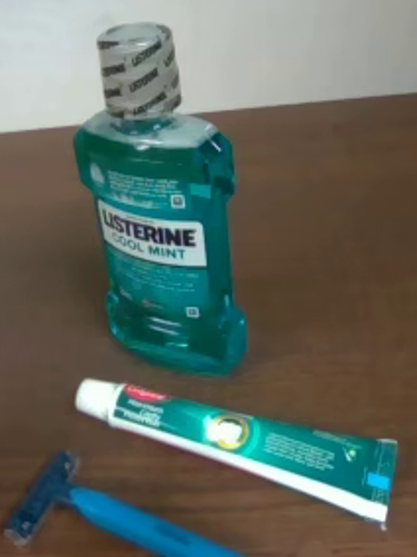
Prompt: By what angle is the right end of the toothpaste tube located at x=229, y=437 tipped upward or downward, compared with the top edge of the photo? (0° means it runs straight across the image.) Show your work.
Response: Ends: right x=393, y=486; left x=77, y=391
Result: Down by 17°

